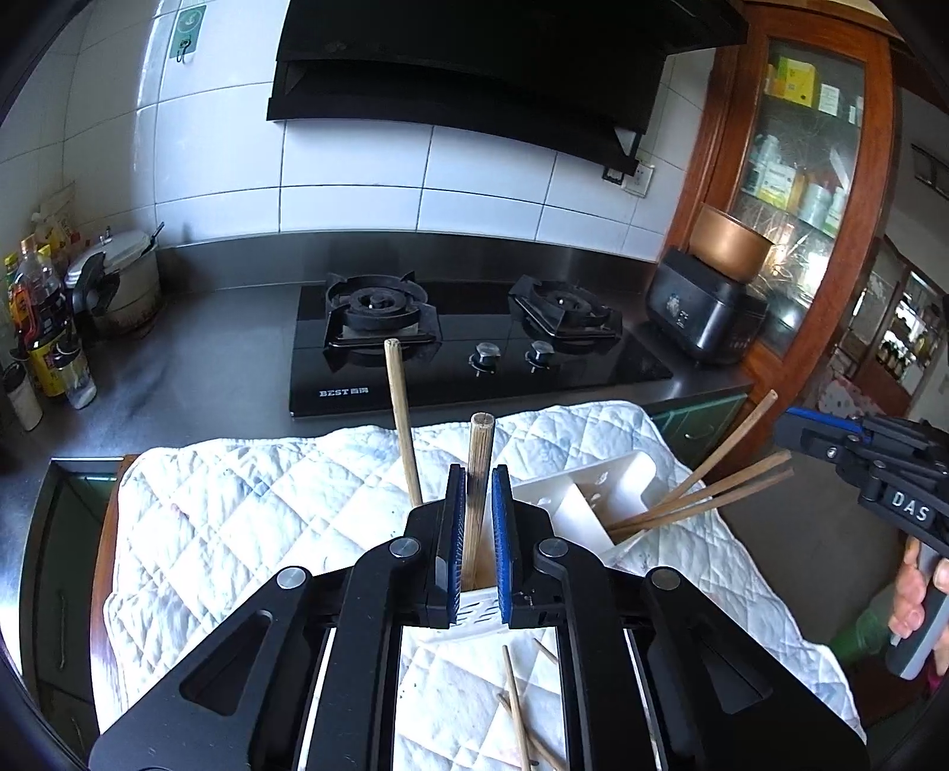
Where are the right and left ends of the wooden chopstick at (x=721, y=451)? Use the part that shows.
(x=775, y=392) and (x=662, y=505)

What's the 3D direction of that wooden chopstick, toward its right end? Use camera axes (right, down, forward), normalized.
[0.44, -0.72, -0.53]

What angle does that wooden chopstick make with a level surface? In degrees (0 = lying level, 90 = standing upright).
74°

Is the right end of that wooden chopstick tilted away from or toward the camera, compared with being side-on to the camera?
toward the camera

